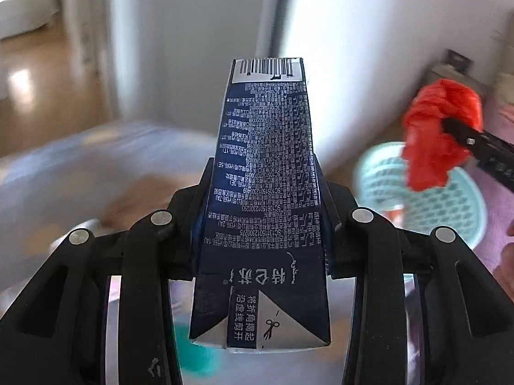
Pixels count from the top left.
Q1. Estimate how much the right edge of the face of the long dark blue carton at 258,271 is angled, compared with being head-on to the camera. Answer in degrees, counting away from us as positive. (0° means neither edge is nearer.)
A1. -2

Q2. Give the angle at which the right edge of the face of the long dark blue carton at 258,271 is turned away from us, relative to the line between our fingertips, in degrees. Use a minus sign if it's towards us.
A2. -2

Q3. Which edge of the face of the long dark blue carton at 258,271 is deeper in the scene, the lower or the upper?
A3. Upper.

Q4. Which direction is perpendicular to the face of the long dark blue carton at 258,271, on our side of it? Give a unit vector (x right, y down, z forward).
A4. x=-0.03, y=-0.55, z=-0.83

